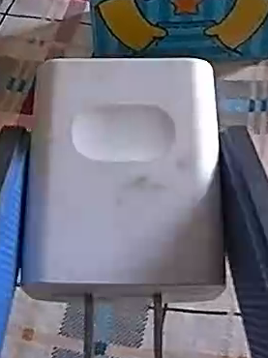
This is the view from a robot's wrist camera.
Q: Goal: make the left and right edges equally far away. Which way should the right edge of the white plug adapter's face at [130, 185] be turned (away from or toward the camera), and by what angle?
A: Turn it 2 deg away from the camera.
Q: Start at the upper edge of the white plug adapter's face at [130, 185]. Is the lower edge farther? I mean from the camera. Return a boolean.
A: False
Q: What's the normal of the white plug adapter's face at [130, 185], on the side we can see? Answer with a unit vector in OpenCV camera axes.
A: x=-0.03, y=-0.30, z=-0.95
